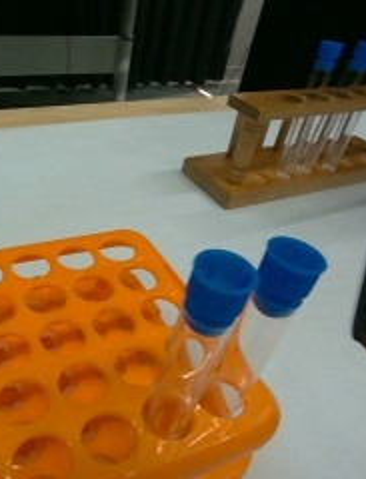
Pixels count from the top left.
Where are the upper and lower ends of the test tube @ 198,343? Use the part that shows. 234,253 and 160,437
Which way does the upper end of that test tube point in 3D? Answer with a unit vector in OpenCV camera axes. (0.22, -0.77, -0.59)
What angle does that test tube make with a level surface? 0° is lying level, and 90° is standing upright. 88 degrees
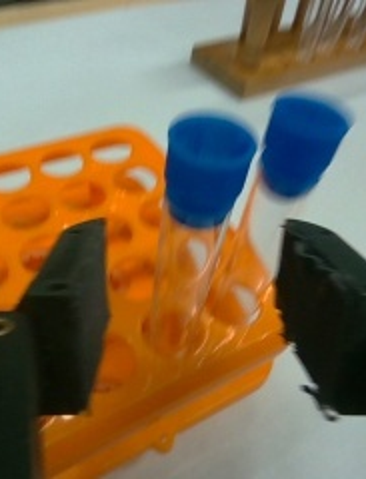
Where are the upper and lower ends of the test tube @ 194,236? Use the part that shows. 221,116 and 166,355
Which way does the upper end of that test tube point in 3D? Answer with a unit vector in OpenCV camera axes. (0.13, -0.65, -0.74)
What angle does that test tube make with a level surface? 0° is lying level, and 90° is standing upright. 88 degrees
